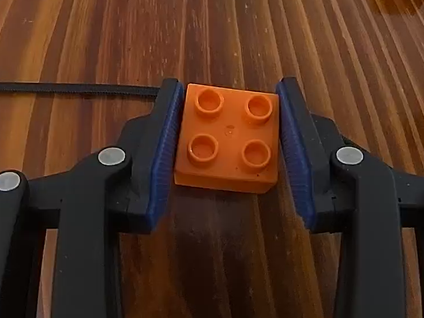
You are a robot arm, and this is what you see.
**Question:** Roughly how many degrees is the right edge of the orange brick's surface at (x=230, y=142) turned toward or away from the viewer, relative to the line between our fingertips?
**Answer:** Away from the viewer by 4 degrees.

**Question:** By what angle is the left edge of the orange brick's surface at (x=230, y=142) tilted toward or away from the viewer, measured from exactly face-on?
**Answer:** Toward the viewer by 5 degrees.

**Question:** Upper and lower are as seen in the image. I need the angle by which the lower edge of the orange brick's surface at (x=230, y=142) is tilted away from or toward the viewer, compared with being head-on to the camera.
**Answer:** Toward the viewer by 12 degrees.

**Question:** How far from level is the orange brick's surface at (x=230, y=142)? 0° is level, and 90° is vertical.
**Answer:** 7 degrees.

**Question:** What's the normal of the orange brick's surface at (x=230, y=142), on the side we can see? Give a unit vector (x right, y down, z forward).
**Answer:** x=0.04, y=-0.17, z=-0.98

